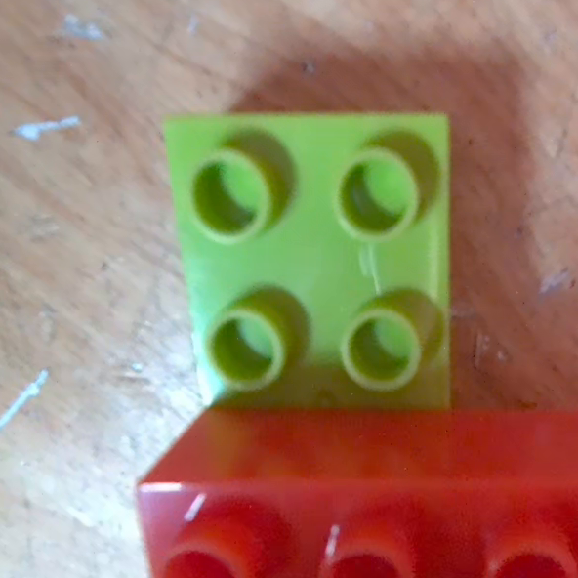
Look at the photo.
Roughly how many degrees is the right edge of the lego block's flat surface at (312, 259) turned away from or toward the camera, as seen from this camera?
toward the camera by 11°
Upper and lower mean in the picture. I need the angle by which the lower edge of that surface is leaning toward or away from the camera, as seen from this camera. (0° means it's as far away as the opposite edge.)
away from the camera by 6°
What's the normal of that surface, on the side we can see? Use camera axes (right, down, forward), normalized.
x=-0.23, y=0.14, z=-0.96
